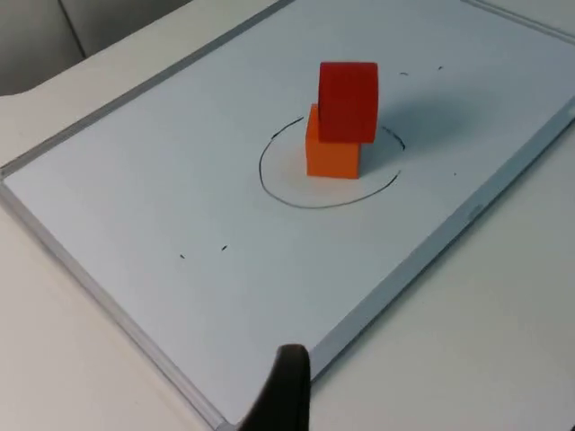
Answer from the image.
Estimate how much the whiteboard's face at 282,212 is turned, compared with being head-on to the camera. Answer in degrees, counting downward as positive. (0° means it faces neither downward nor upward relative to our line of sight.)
-39
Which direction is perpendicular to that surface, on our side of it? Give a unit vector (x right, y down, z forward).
[-0.08, -0.63, -0.77]
